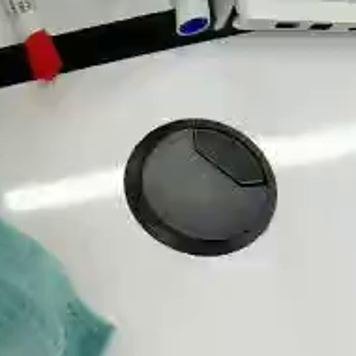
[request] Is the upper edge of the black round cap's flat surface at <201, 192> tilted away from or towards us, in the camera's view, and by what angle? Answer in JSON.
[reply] {"direction": "away", "degrees": 22}
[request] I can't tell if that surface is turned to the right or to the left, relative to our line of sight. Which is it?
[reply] right
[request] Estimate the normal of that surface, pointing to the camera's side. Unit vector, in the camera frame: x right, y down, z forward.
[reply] [0.45, -0.36, -0.82]
